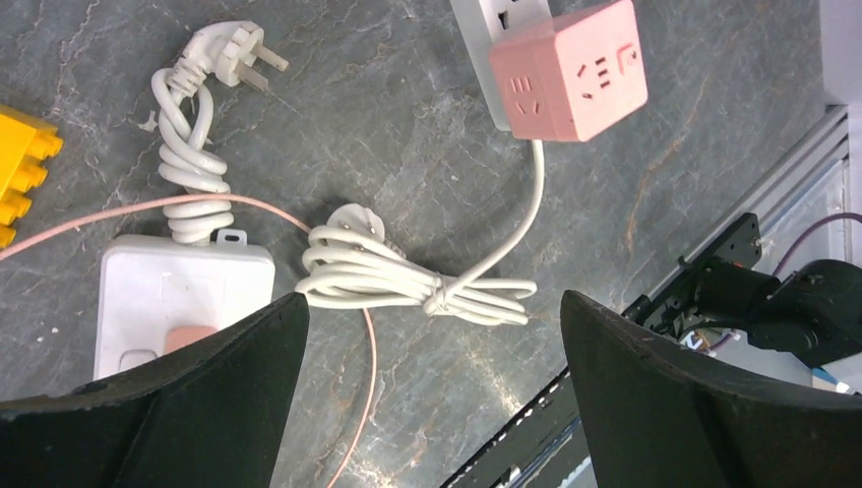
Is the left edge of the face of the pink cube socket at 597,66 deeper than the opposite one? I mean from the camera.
No

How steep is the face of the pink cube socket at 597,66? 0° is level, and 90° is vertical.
0 degrees

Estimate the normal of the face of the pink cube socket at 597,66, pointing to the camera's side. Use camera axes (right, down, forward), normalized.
x=0.45, y=0.25, z=-0.86

